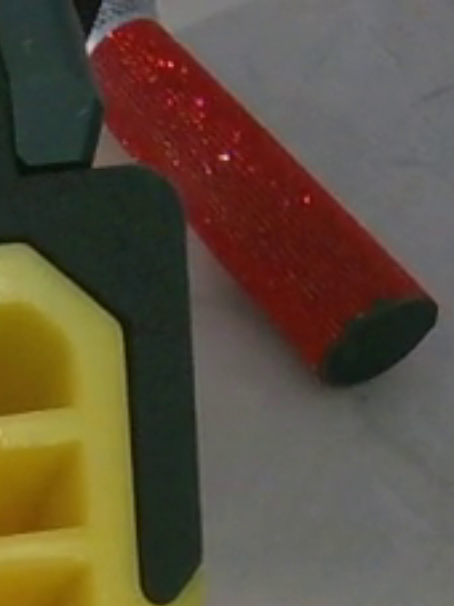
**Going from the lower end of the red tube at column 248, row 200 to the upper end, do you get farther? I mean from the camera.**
yes

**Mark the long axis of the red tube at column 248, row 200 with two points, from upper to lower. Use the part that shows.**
column 101, row 39 and column 396, row 362

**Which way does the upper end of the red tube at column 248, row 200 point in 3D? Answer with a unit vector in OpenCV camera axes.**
(-0.52, -0.65, 0.55)

